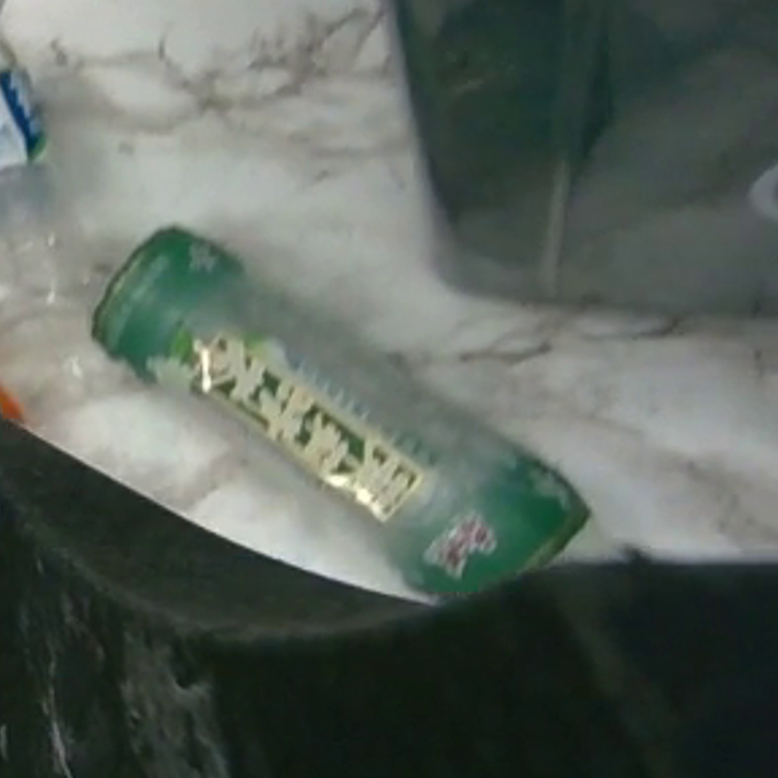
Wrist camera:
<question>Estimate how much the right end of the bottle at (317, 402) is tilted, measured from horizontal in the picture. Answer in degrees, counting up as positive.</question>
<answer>-35</answer>
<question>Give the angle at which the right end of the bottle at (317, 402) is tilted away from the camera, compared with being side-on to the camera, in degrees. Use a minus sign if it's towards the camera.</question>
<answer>-9</answer>
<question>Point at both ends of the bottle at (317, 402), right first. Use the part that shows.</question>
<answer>(549, 565) and (123, 264)</answer>
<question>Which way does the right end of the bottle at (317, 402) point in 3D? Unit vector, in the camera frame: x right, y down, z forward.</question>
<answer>(0.80, 0.59, -0.12)</answer>
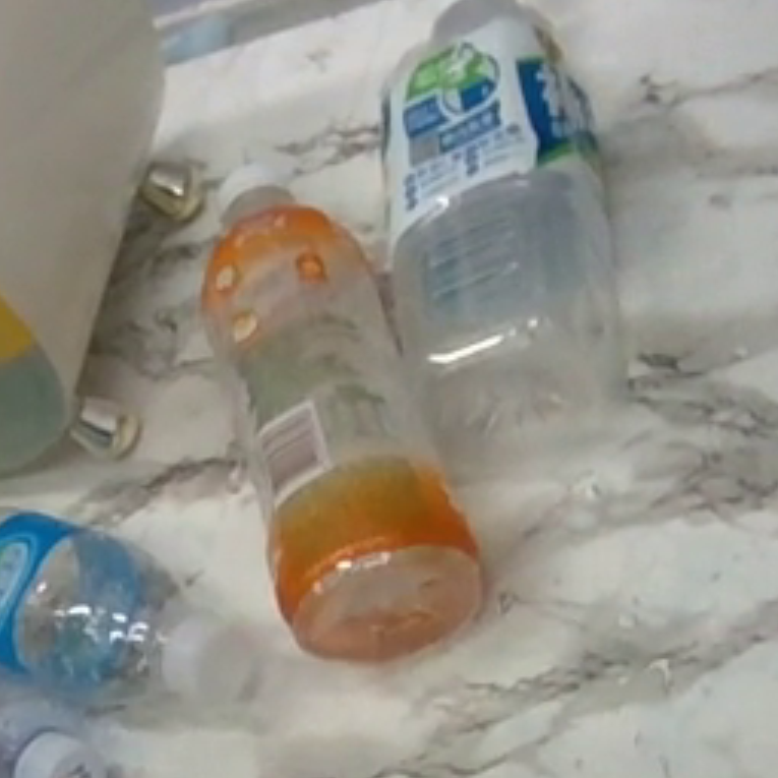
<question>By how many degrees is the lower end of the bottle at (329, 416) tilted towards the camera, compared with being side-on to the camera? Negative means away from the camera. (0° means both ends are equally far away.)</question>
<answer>43</answer>
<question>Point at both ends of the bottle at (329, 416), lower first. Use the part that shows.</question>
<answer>(400, 656) and (255, 163)</answer>
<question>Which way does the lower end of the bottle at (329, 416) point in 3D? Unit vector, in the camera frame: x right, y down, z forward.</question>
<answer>(0.25, 0.71, -0.66)</answer>
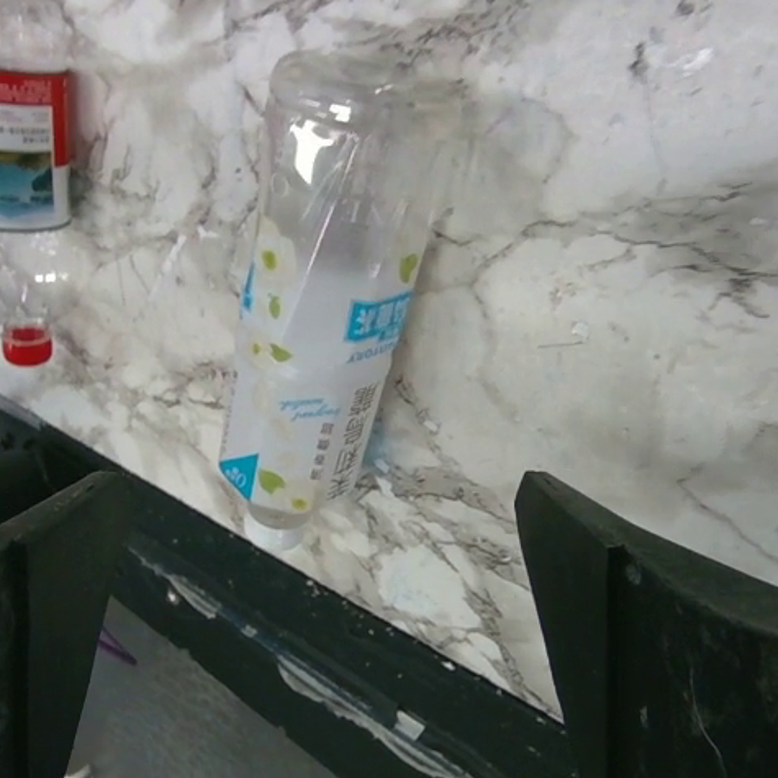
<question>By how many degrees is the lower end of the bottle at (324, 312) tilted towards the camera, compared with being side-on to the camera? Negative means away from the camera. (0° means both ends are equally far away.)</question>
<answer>-25</answer>
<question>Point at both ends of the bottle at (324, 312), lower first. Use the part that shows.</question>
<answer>(270, 548) and (383, 61)</answer>
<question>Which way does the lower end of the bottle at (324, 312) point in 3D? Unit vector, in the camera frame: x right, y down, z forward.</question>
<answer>(-0.25, 0.86, 0.45)</answer>
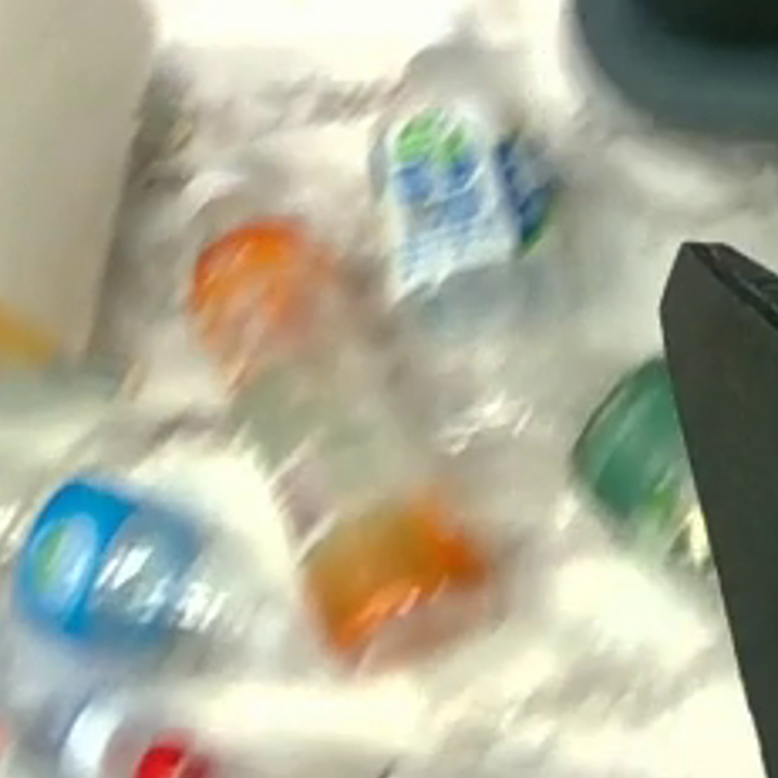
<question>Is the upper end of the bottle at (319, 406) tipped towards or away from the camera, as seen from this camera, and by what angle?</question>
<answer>29 deg away from the camera</answer>
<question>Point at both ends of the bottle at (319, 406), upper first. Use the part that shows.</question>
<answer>(219, 177) and (425, 649)</answer>
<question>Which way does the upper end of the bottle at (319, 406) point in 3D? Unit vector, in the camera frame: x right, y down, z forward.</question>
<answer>(-0.38, -0.80, 0.47)</answer>
